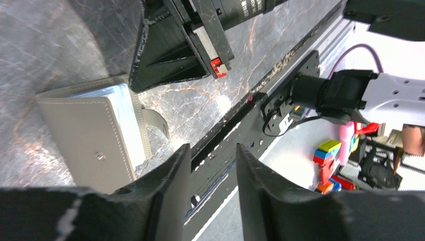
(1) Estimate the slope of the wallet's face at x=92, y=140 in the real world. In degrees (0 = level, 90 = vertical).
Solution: 56°
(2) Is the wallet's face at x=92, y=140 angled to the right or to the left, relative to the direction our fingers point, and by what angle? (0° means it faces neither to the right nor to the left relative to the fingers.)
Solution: Left by 16°
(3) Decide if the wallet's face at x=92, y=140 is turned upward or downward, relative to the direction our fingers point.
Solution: Up
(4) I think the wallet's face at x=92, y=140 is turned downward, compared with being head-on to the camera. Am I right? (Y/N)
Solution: Y
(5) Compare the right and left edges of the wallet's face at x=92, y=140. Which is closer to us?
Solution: Right
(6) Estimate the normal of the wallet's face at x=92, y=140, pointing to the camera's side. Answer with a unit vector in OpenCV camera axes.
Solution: (-0.26, 0.44, -0.86)
